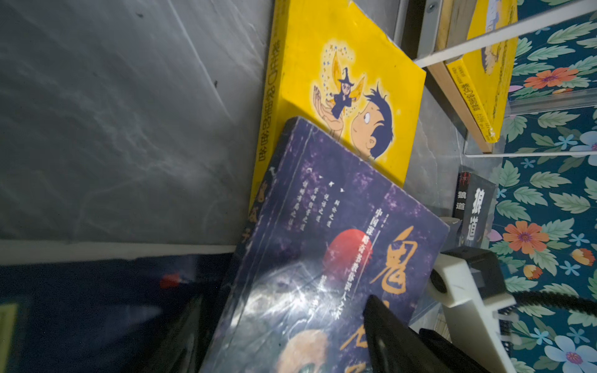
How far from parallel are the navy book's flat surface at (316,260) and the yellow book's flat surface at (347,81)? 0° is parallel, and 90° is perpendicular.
7 degrees
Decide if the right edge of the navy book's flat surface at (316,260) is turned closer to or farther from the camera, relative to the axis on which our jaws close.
farther from the camera
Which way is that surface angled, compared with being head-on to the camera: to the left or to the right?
to the right
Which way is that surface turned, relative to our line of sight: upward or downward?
downward
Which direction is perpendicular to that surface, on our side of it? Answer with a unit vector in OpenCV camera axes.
[0.49, 0.10, -0.87]
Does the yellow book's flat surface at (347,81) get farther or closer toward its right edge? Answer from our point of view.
farther
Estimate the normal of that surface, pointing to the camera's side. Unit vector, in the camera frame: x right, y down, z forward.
[0.59, 0.13, -0.80]
